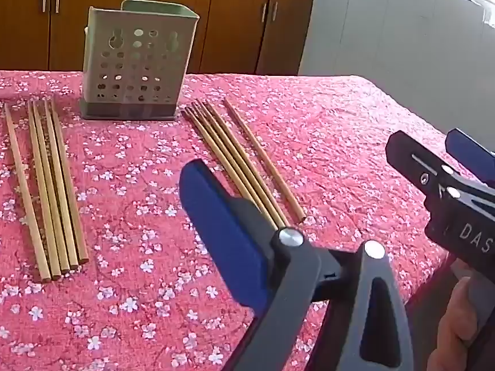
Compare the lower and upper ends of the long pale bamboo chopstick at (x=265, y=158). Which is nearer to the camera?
Lower.
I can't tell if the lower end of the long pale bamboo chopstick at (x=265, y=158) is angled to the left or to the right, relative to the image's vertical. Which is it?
Right.
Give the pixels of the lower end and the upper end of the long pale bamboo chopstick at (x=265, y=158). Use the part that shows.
(x=303, y=220) and (x=223, y=98)
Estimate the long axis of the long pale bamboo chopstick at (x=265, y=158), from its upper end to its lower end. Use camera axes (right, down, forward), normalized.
(0.38, 0.65, -0.66)
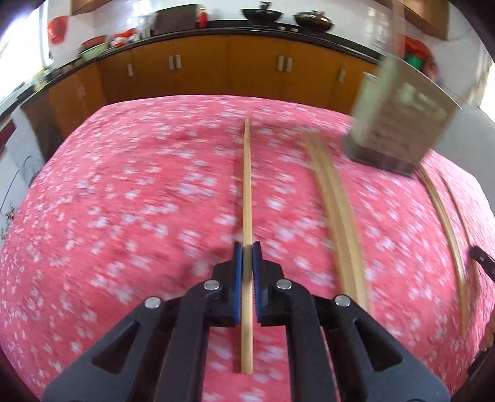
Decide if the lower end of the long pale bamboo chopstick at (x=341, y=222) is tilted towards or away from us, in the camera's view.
Towards.
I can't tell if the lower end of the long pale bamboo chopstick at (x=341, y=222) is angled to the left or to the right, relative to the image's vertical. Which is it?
Right.
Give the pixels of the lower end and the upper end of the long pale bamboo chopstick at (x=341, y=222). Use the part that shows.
(x=358, y=315) and (x=310, y=131)
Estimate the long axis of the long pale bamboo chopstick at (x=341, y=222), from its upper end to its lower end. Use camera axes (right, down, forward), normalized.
(-0.03, 0.78, -0.62)
